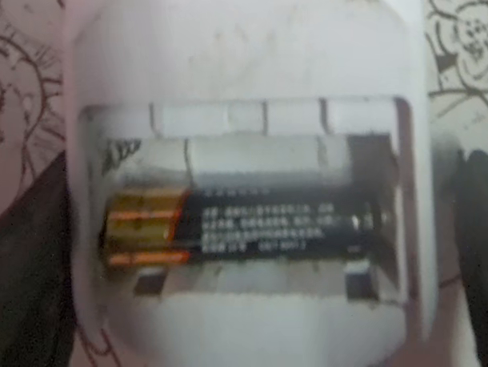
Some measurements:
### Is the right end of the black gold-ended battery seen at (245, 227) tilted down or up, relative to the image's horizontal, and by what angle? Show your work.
Ends: right (384, 224); left (102, 229)
Result: 1° up

